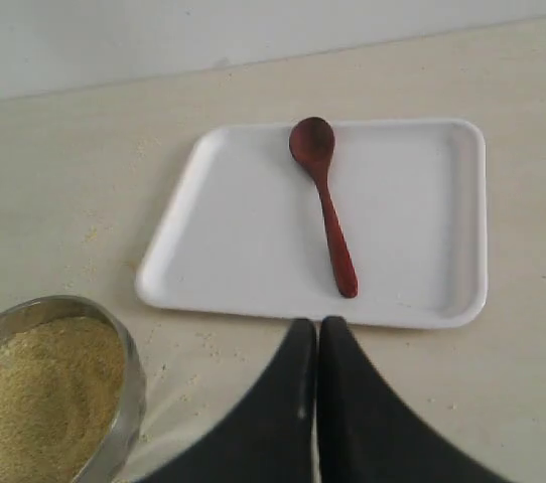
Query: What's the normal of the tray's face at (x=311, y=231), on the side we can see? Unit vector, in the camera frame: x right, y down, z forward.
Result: [-0.28, -0.56, -0.78]
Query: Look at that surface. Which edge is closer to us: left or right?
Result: the right edge
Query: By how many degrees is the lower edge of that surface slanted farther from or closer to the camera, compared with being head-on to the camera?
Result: 36° closer to the camera
